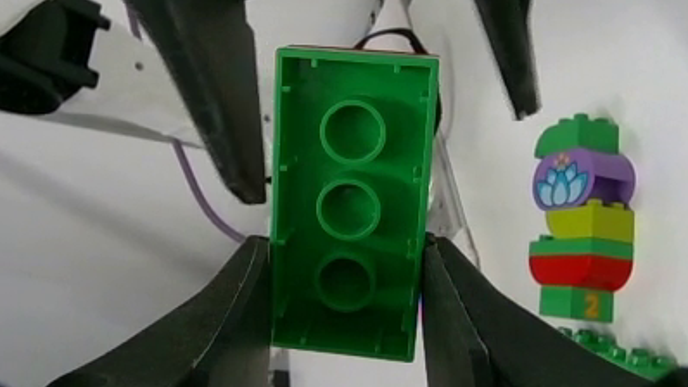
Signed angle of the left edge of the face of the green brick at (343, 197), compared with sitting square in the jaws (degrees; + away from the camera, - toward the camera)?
7
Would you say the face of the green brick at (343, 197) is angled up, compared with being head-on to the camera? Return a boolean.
false
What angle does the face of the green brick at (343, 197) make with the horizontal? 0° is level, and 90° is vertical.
67°
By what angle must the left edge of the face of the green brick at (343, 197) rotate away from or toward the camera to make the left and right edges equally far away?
turn it 8° toward the camera
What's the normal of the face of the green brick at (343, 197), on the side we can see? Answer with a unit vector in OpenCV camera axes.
(-0.13, 0.25, -0.96)
